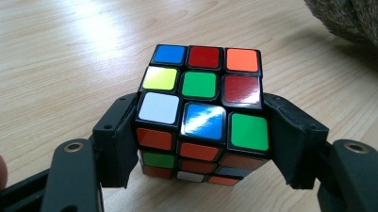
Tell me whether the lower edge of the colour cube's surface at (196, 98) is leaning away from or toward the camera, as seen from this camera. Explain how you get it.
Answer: Normal (right, down, forward): x=0.04, y=-0.53, z=-0.85
Result: Toward the camera
